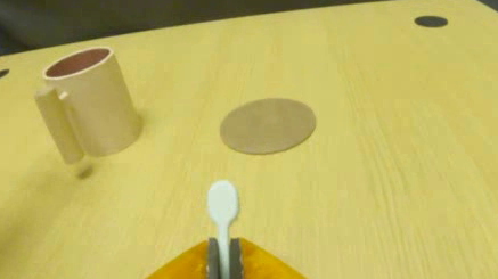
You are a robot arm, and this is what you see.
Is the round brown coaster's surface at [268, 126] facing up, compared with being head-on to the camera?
yes

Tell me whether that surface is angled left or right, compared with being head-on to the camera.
left

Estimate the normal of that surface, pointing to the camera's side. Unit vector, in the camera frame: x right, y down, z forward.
[-0.18, -0.76, -0.62]

